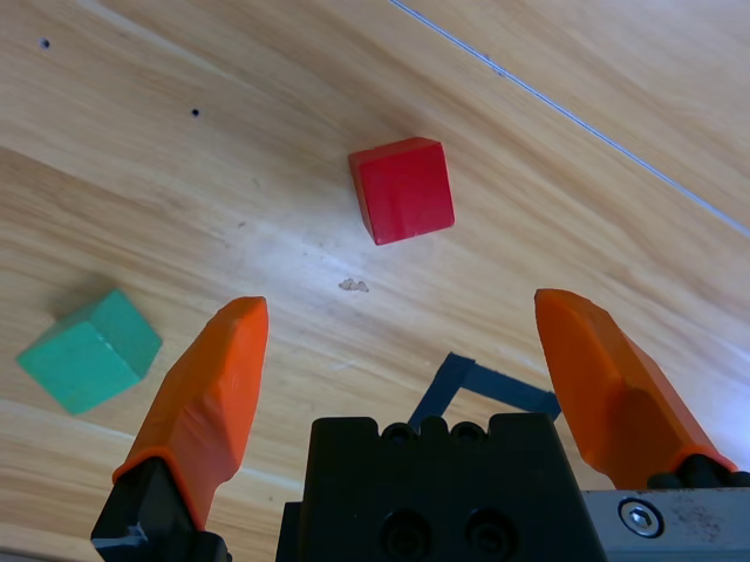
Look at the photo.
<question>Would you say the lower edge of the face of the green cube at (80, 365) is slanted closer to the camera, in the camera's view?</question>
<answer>No.</answer>
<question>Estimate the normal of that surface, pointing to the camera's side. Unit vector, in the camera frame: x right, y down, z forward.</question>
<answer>(0.16, 0.35, -0.92)</answer>
